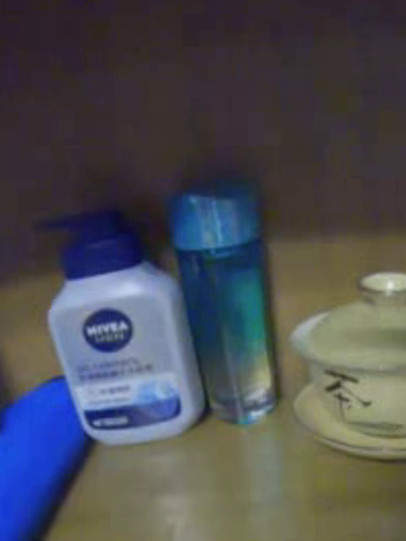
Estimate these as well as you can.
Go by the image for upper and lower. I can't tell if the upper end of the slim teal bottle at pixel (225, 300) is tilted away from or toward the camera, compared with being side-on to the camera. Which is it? Toward
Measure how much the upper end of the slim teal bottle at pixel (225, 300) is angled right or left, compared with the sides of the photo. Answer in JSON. {"direction": "left", "degrees": 8}
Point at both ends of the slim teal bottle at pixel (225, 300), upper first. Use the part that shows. (209, 180) and (245, 423)
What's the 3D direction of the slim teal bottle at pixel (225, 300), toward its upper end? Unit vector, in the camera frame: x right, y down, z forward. x=-0.15, y=-0.94, z=-0.30
